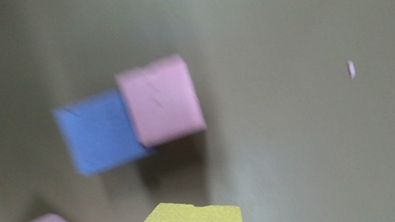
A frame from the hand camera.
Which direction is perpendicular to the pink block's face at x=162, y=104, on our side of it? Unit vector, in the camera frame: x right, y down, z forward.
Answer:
[-0.05, -0.12, -0.99]
